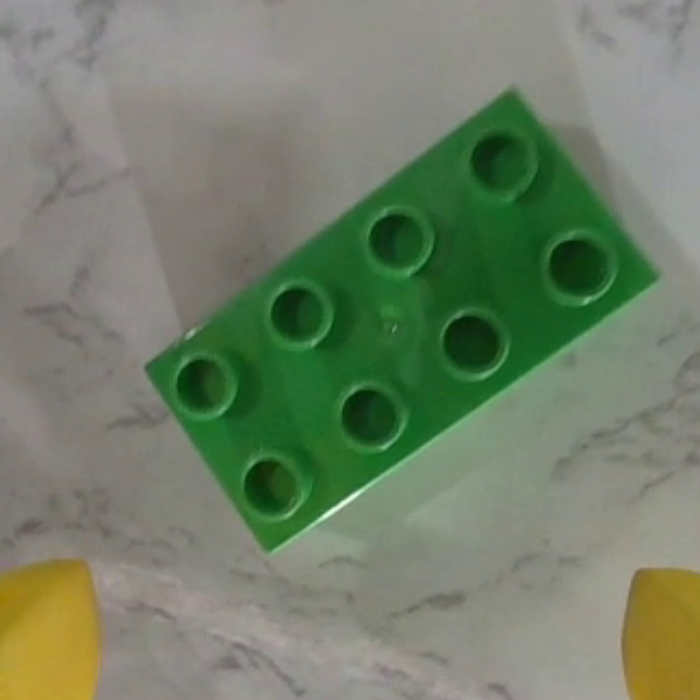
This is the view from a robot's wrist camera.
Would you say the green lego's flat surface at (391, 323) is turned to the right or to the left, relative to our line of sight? To the left
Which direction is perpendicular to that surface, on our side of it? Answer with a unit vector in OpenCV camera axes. x=-0.22, y=0.02, z=-0.98
